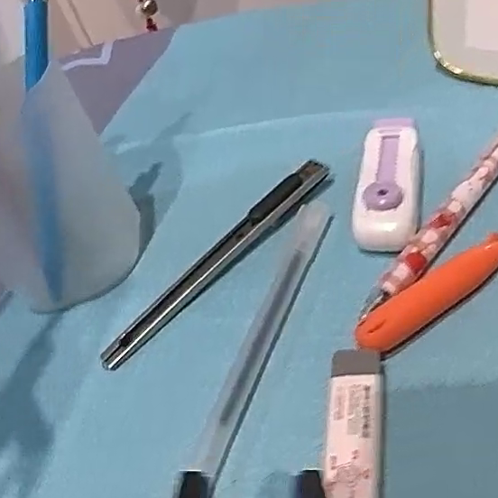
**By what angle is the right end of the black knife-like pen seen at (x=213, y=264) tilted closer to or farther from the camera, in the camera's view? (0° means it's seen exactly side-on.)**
13° farther

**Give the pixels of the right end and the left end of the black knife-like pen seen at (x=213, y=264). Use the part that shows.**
(x=324, y=164) and (x=104, y=367)

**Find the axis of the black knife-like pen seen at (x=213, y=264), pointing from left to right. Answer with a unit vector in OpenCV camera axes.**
x=0.71, y=-0.65, z=0.28

